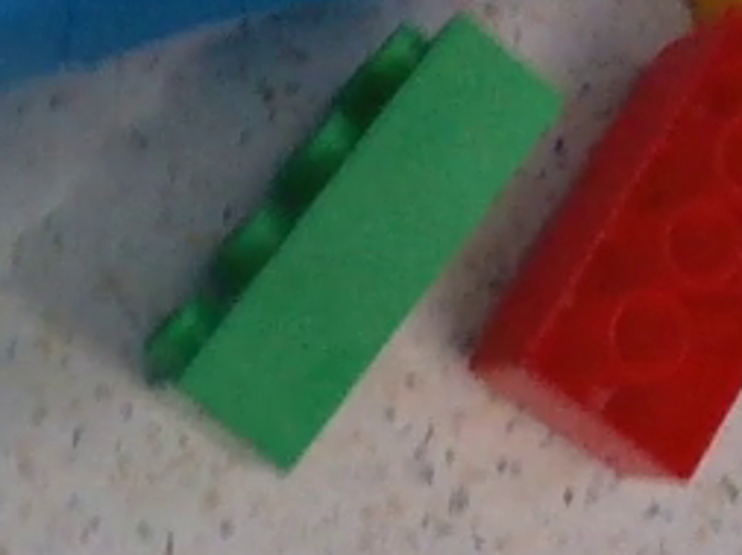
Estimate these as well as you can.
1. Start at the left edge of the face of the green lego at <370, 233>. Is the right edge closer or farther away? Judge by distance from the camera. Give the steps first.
Normal (right, down, forward): (0.28, -0.02, -0.96)
Result: Farther away
